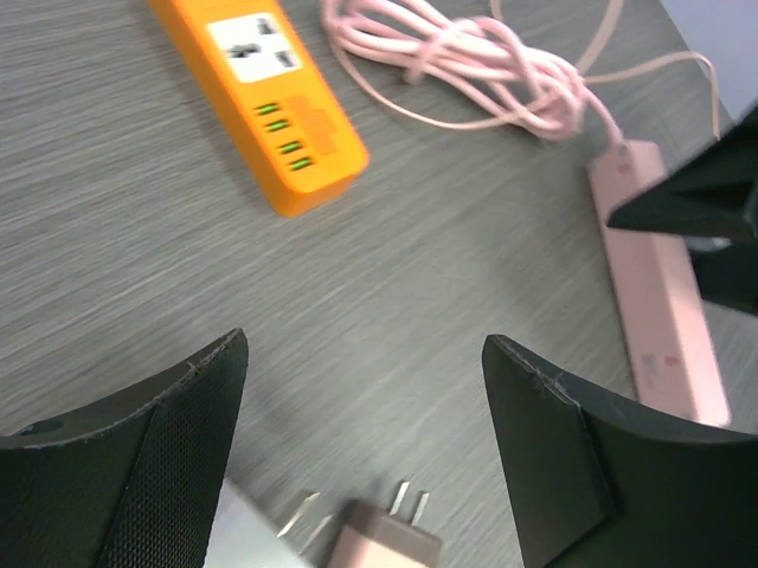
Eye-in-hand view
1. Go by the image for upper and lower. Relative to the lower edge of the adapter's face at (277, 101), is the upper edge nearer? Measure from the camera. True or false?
false
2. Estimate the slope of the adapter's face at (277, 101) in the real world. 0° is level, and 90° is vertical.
1°
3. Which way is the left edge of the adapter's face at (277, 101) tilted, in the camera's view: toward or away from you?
toward me
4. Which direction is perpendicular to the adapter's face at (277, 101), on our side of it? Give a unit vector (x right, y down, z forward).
x=0.41, y=-0.24, z=-0.88
